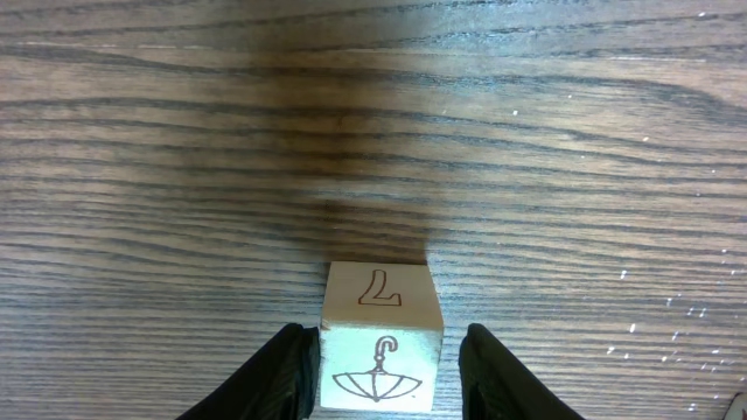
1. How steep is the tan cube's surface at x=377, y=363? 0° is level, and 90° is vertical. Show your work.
Normal (right, down, forward): (0.04, 0.29, -0.96)
Up: (-0.01, 0.37, -0.93)
Result: 5 degrees
